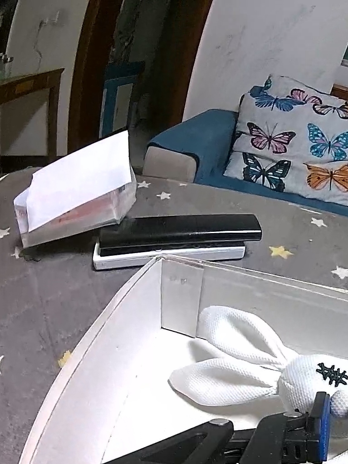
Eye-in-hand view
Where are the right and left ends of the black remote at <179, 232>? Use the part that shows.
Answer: <261, 227> and <98, 241>
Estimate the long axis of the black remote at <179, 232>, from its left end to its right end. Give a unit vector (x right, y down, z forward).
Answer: [1.00, -0.06, 0.07]
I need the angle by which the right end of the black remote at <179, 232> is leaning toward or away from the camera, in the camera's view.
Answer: Away by 5°
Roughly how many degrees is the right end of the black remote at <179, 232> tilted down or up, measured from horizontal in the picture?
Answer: Up by 5°
